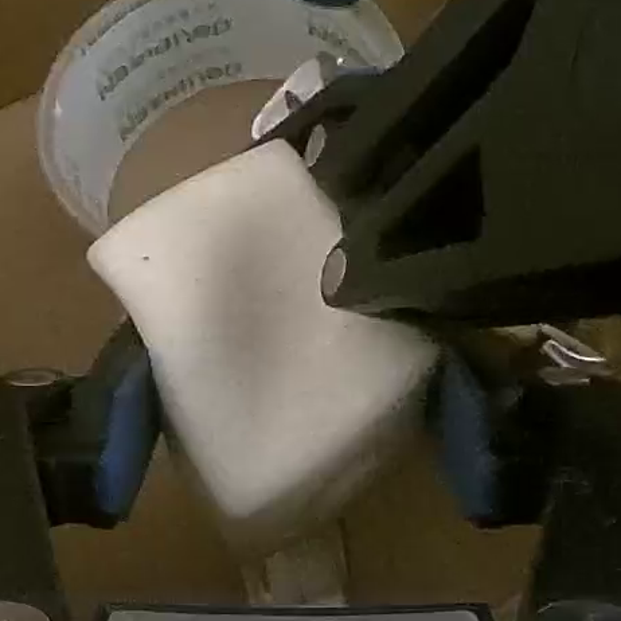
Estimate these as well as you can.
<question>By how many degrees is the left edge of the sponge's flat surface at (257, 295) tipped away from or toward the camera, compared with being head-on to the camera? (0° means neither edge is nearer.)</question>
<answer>6° away</answer>
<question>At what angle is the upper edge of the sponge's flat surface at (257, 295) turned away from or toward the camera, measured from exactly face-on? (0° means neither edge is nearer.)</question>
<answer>30° away</answer>
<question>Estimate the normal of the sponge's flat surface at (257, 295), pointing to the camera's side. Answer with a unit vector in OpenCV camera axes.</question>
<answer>(-0.04, -0.48, -0.88)</answer>
